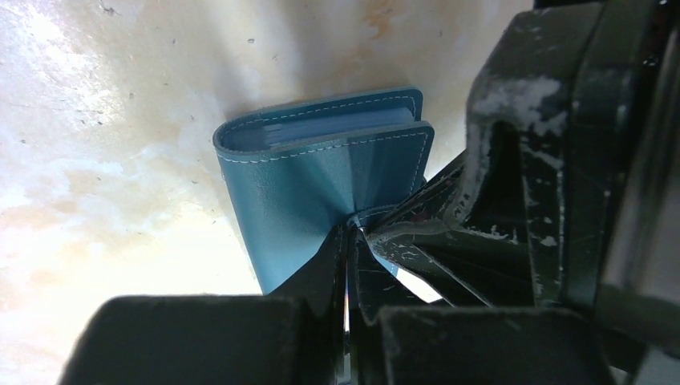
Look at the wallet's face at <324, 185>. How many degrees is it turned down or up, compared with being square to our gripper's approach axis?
5 degrees up

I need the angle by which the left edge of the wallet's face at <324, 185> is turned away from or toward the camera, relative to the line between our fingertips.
18 degrees toward

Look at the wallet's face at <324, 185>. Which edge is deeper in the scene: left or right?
right

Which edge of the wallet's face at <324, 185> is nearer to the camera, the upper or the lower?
upper

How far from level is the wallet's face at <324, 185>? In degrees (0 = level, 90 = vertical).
3 degrees

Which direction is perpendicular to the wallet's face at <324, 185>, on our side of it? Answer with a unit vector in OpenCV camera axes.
x=0.30, y=0.67, z=-0.68

